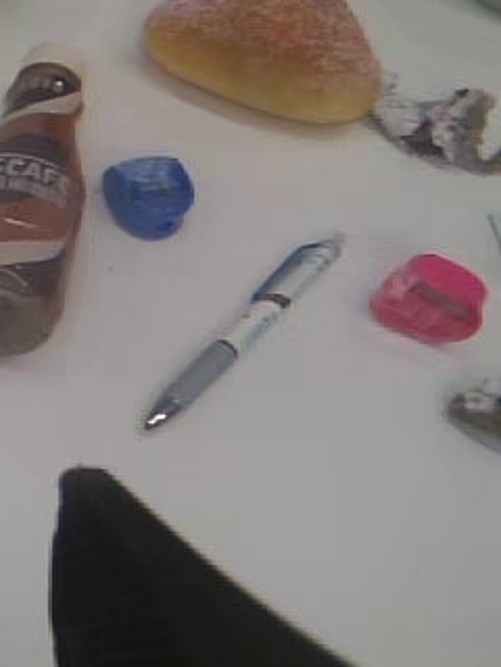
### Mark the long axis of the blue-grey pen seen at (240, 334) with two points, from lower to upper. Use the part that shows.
(148, 431) and (337, 232)

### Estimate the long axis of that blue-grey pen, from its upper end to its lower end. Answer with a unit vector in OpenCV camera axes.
(-0.51, 0.59, -0.62)

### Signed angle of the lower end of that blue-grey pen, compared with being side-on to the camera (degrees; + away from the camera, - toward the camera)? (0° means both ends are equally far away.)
-39

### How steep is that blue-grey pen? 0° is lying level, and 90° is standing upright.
0 degrees

